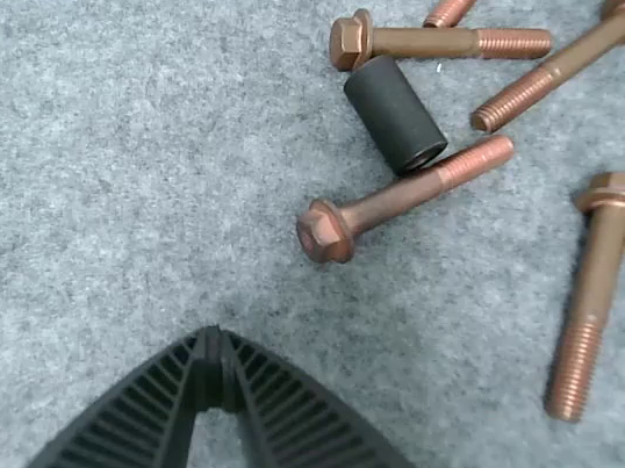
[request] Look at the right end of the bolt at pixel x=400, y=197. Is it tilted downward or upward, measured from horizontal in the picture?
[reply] Up
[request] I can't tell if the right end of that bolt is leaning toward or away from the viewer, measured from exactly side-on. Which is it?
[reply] Away
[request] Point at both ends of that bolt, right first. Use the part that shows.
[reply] x=512, y=143 and x=301, y=245
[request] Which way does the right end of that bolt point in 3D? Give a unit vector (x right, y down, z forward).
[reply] (0.83, -0.40, 0.37)
